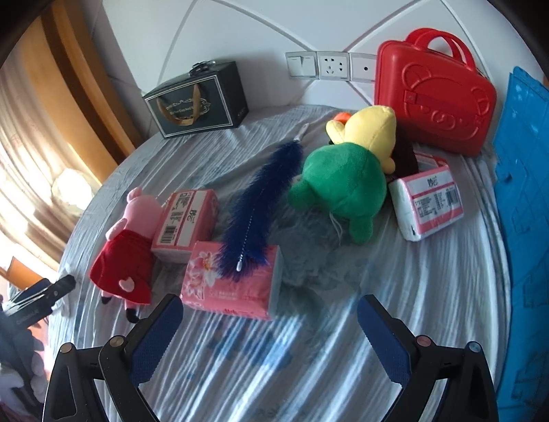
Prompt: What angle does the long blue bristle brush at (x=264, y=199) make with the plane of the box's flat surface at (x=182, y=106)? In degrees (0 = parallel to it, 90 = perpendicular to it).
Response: 79°.

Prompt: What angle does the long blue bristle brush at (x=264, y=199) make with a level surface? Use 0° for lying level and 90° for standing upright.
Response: 11°.

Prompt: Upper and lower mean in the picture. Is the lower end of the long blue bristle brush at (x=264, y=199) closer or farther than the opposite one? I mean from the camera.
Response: Closer.

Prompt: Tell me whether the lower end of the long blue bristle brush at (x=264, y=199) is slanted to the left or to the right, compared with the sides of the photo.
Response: Left.

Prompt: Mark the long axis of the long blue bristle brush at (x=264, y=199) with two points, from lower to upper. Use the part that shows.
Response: (x=225, y=278) and (x=305, y=122)

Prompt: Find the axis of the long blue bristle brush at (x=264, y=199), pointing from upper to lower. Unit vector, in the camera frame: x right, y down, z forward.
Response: (-0.29, 0.65, -0.70)

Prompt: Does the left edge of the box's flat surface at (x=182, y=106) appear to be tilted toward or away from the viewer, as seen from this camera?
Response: Away.

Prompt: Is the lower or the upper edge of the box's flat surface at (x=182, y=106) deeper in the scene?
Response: Lower.

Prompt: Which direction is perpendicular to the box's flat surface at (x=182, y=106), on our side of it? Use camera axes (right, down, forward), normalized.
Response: (-0.19, 0.78, -0.60)

